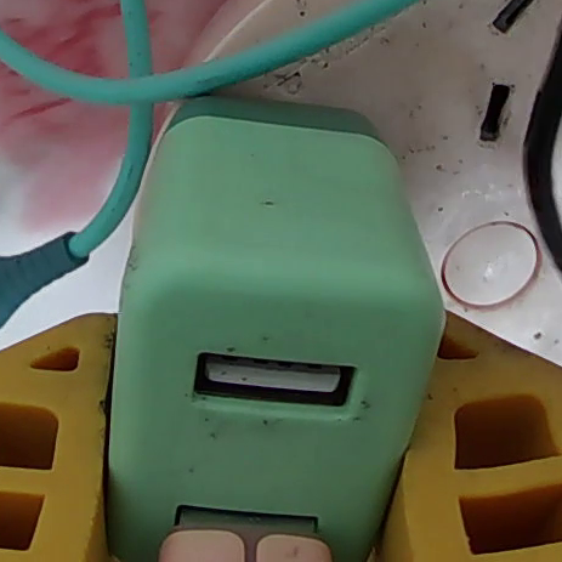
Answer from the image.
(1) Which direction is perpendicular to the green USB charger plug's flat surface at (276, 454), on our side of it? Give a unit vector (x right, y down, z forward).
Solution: [0.01, 0.47, -0.88]
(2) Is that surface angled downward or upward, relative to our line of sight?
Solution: Down.
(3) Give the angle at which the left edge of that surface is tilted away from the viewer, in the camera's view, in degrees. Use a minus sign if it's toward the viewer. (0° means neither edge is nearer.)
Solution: -1
